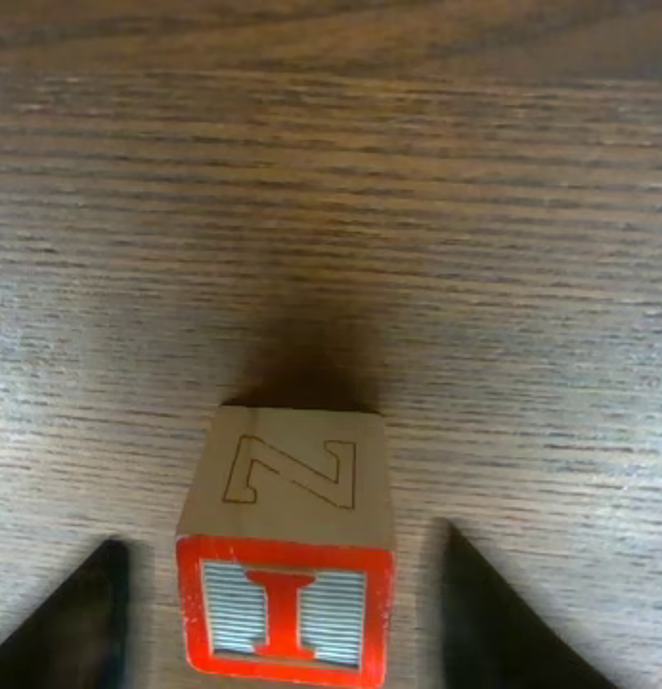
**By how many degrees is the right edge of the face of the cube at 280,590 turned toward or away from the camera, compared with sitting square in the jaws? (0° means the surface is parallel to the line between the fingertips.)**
7 degrees toward

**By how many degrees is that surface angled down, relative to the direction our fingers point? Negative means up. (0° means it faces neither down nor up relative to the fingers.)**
1

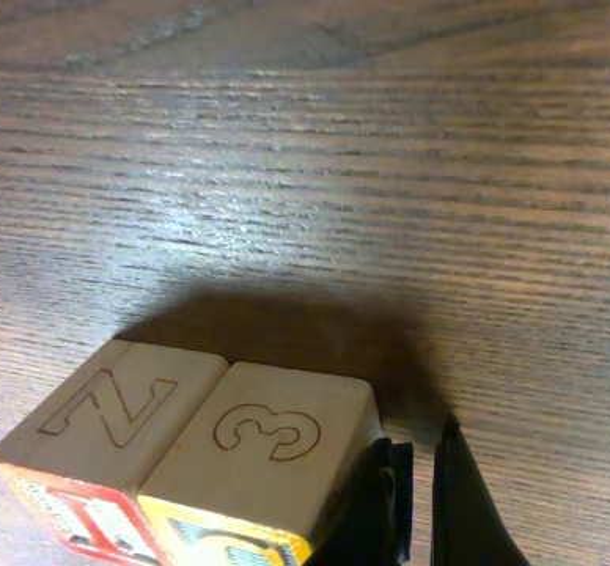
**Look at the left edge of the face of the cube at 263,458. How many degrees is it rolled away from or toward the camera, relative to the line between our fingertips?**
4 degrees away

